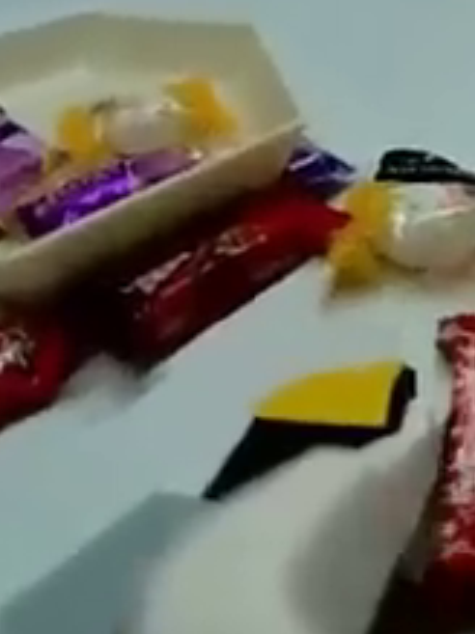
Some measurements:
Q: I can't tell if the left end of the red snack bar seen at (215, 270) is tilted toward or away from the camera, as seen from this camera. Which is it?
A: Toward.
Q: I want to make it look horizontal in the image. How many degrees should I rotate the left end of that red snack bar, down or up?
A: Turn it 34 deg up.
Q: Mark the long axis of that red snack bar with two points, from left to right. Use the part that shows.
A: (103, 346) and (330, 194)
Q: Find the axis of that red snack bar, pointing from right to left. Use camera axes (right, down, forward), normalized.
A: (-0.72, 0.55, -0.42)
